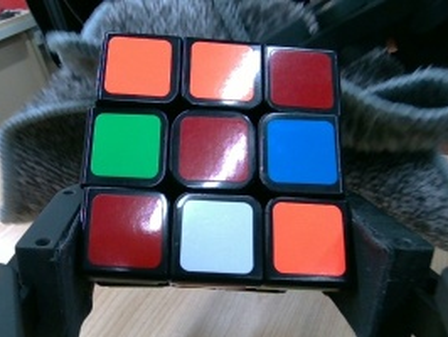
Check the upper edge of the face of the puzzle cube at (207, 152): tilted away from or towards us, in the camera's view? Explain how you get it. Normal (right, down, forward): [0.11, -0.31, -0.94]
Result: Away
